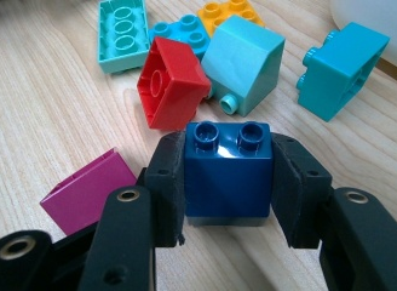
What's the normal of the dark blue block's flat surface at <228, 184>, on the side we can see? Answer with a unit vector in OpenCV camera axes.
x=-0.08, y=0.17, z=-0.98
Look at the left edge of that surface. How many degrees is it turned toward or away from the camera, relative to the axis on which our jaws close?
4 degrees away from the camera
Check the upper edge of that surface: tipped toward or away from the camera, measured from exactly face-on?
toward the camera
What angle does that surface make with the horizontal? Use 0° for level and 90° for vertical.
40 degrees
